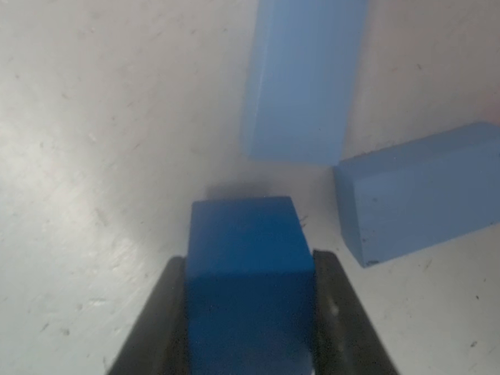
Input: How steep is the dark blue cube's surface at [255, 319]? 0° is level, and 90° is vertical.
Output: 10 deg.
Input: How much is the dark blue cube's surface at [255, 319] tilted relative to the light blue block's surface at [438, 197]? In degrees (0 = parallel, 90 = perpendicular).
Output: 6 deg.
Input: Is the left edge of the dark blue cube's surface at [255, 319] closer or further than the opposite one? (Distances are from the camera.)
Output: Closer.
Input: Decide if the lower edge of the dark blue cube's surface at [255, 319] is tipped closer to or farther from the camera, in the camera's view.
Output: Farther from the camera.
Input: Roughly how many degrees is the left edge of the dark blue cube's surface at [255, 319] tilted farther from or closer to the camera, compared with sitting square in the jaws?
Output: Closer to the camera by 5 deg.
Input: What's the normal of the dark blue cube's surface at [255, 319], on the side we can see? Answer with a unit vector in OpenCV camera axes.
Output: [0.18, 0.37, -0.91]
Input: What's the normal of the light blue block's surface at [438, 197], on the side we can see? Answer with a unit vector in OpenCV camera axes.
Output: [0.25, 0.43, -0.87]
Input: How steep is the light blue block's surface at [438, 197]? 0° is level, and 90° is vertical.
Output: 4 deg.
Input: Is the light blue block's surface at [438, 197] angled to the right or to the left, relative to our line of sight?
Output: To the right.
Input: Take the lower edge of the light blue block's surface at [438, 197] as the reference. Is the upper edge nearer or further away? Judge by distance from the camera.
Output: Nearer.
